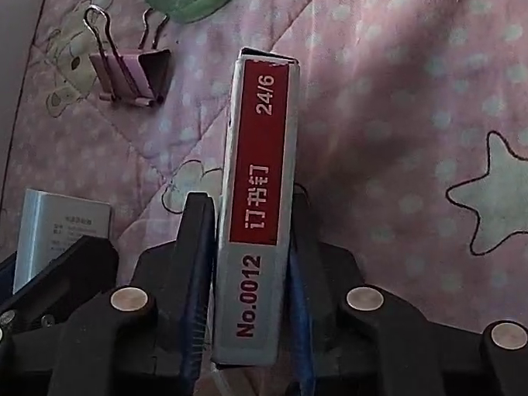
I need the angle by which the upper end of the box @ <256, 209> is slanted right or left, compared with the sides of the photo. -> Right by 5°.
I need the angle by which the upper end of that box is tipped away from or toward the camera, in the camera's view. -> Away by 2°.
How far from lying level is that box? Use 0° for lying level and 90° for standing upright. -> 0°.
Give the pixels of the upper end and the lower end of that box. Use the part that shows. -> <269, 50> and <242, 366>
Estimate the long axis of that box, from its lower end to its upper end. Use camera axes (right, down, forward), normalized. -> x=0.08, y=-1.00, z=0.05
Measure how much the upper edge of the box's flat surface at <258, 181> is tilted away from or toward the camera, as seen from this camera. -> Away by 5°.
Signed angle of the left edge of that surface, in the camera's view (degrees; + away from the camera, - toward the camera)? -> -5
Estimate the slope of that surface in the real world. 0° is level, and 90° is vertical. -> 40°.
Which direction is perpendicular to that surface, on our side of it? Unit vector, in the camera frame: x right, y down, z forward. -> x=0.10, y=-0.06, z=-0.99
